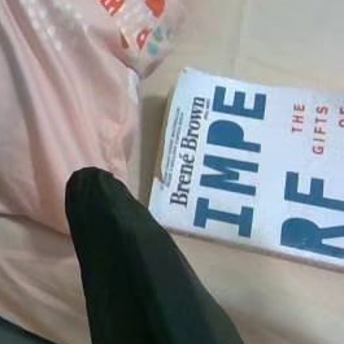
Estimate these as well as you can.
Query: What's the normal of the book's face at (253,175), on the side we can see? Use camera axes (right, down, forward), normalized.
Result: [0.16, -0.35, -0.92]
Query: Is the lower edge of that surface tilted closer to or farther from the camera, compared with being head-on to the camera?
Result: Closer.
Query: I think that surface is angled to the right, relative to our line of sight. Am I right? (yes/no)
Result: Yes.
